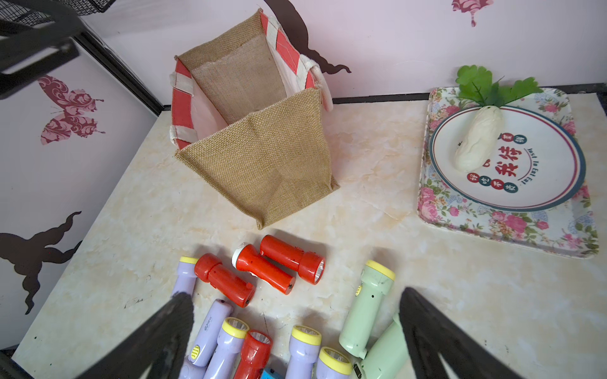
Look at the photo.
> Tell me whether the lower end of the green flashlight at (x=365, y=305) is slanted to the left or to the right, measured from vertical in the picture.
to the left
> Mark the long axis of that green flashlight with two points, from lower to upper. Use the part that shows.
(x=348, y=352) and (x=380, y=264)
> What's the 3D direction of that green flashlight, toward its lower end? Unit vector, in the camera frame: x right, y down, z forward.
[-0.46, 0.87, -0.21]
